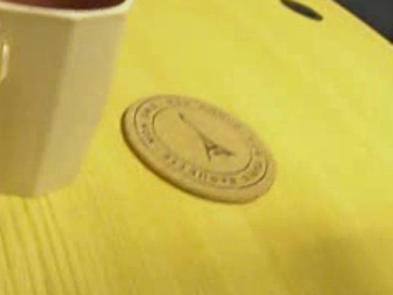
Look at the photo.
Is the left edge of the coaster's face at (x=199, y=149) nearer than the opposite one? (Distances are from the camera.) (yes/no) Yes.
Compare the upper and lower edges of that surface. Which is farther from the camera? Upper.
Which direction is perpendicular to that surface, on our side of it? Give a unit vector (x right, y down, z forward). (0.39, -0.72, -0.58)
